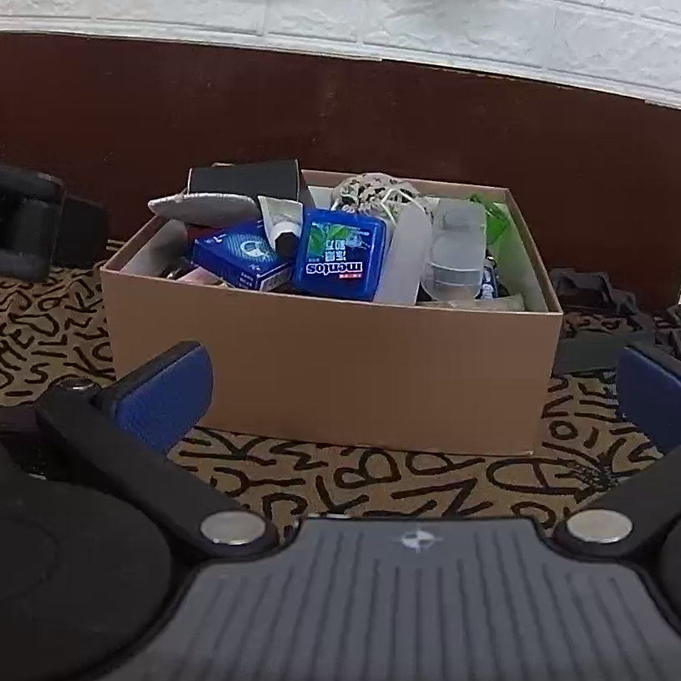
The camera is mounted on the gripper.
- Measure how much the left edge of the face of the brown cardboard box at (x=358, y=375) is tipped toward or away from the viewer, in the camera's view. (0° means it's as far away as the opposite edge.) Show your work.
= Normal (right, down, forward): x=-0.11, y=0.54, z=-0.83
Result: 6° away from the viewer.
